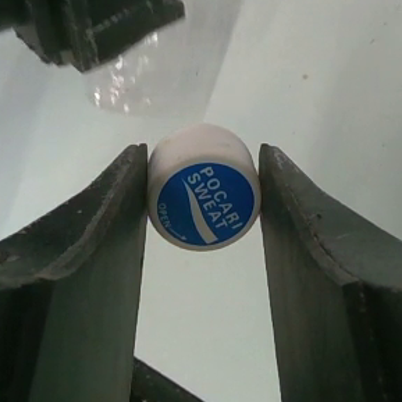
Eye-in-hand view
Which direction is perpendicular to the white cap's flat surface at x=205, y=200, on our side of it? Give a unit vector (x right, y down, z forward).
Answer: x=0.05, y=0.43, z=-0.90
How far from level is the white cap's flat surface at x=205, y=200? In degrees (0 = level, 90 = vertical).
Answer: 51°
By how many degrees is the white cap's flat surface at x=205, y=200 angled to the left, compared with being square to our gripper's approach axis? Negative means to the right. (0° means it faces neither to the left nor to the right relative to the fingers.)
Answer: -4
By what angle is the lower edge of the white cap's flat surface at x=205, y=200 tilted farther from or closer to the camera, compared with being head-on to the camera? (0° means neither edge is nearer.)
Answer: 25° farther from the camera
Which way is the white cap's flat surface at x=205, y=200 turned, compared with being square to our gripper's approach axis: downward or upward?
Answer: upward
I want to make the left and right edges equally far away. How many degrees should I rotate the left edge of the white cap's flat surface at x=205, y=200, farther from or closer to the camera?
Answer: turn it 3° farther from the camera
